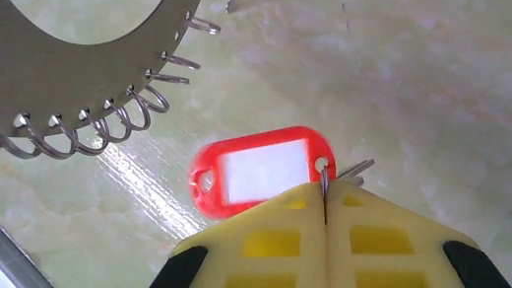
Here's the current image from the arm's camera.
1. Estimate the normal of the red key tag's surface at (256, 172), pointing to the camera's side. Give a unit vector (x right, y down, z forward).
[-0.53, 0.21, -0.82]
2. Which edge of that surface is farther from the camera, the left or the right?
Left
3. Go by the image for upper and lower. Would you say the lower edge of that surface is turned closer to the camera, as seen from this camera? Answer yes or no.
No
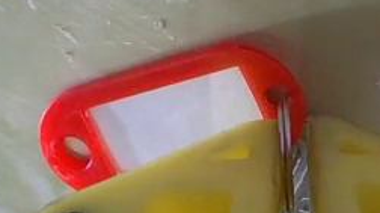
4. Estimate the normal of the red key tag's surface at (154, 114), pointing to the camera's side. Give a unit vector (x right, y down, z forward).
[-0.23, 0.57, -0.79]
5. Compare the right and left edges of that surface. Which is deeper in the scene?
Left
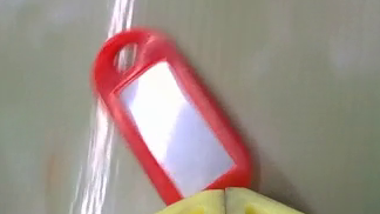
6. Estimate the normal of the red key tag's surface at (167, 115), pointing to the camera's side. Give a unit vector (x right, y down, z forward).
[-0.22, 0.05, -0.97]
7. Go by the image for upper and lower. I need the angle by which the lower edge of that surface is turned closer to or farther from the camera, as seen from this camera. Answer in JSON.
{"direction": "farther", "degrees": 4}
